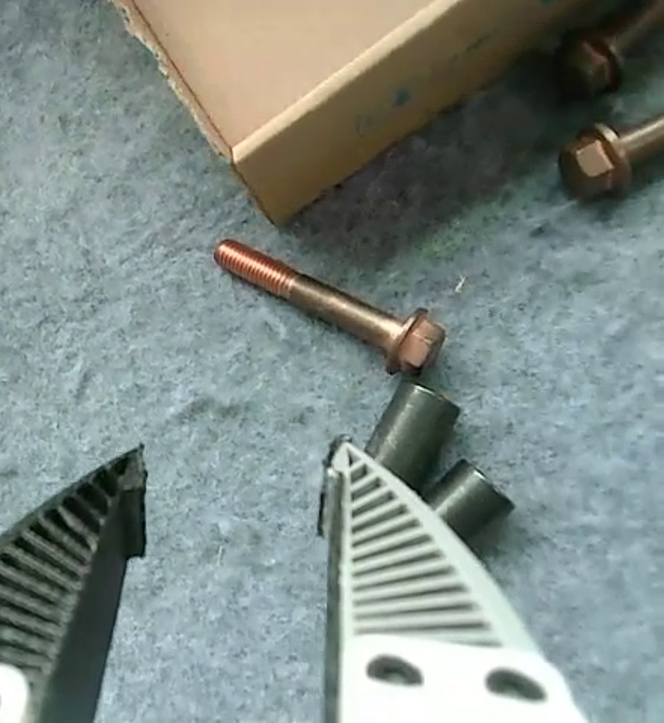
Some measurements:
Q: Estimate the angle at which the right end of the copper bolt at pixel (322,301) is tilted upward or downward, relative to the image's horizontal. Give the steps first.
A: Ends: right (435,357); left (216,246)
Result: 27 deg downward
